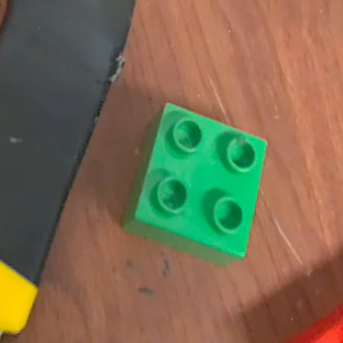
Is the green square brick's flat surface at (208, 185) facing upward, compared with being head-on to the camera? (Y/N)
Y
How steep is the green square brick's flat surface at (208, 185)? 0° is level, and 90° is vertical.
3 deg
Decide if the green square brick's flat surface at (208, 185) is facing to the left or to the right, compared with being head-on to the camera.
Right
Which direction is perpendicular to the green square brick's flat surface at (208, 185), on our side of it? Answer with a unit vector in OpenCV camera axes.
[0.20, -0.21, -0.96]
